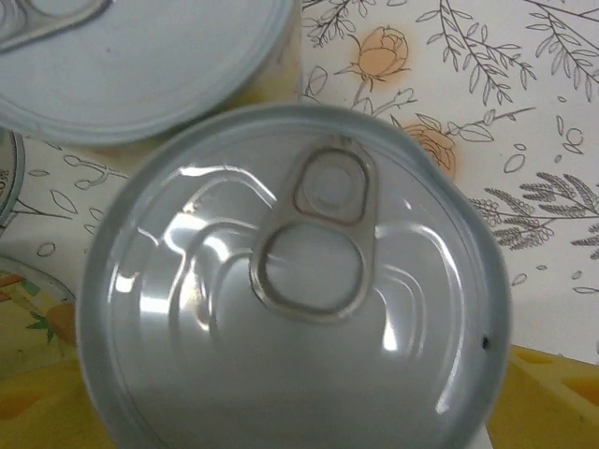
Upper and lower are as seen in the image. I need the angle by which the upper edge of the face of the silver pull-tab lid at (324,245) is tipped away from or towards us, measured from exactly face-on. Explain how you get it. Normal (right, down, forward): [0.02, -0.15, -0.99]
Result: away by 5°
